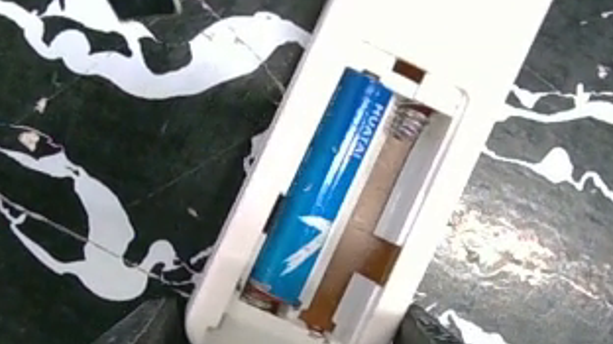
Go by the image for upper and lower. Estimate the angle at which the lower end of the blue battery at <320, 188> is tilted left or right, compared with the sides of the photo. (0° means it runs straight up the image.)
Left by 25°.
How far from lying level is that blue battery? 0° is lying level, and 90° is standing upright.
9°.
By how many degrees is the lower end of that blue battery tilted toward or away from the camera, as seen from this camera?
Away by 7°.
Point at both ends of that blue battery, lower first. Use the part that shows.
<269, 298> and <372, 76>
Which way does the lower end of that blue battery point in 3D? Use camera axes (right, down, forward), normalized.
(-0.42, 0.90, 0.11)
